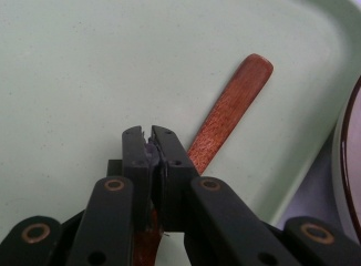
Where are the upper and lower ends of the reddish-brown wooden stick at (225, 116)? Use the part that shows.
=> (264, 57) and (191, 167)
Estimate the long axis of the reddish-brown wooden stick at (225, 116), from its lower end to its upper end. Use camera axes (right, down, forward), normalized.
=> (0.53, -0.76, 0.37)
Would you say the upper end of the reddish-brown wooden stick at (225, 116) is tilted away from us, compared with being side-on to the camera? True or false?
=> True.
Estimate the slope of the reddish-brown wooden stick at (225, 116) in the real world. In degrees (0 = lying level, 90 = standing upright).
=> 1 degree.
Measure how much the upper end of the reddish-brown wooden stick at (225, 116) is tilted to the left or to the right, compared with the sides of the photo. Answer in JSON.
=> {"direction": "right", "degrees": 33}
